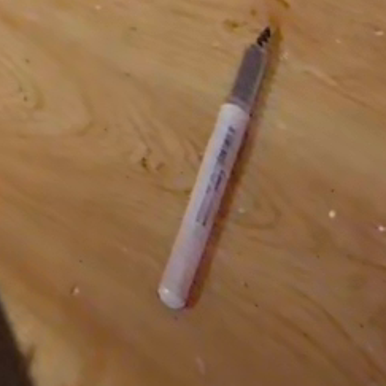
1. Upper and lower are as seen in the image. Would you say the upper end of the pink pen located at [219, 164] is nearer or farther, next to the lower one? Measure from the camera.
farther
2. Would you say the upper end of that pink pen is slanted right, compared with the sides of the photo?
yes
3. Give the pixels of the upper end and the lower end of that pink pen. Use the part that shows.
[266, 28] and [169, 307]
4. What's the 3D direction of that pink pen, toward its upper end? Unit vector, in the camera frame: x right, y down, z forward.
(0.37, -0.82, 0.45)
